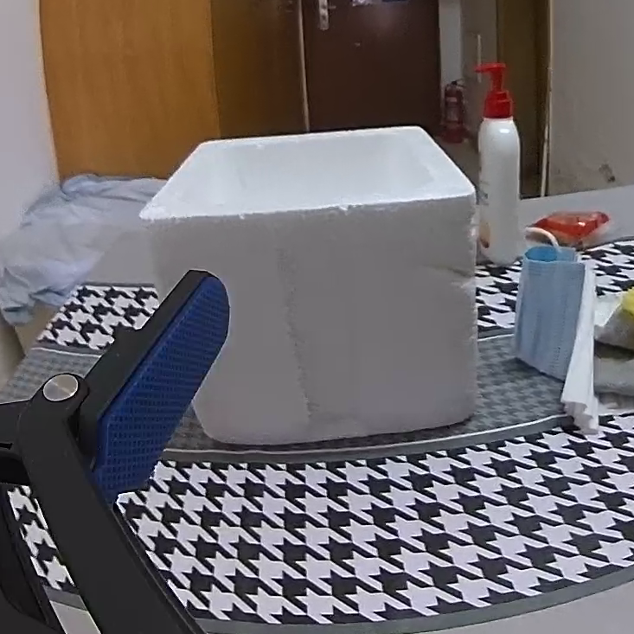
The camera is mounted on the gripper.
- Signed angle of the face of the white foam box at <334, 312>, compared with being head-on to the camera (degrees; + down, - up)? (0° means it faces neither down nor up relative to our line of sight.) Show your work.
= Normal (right, down, forward): x=0.02, y=0.53, z=-0.85
Result: 32
